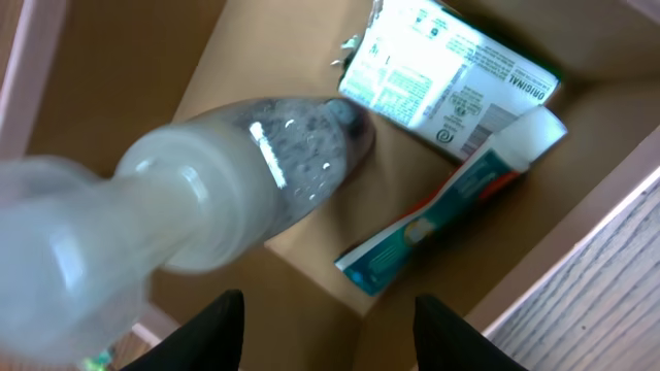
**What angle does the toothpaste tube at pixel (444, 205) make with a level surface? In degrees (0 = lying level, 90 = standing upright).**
14 degrees

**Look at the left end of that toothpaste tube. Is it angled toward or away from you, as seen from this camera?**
away

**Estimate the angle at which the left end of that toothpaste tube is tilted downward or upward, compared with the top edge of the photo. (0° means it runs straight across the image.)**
down by 39 degrees

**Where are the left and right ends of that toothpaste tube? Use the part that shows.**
(349, 283) and (553, 115)

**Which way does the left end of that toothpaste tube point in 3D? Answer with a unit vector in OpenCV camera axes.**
[-0.55, 0.63, 0.55]

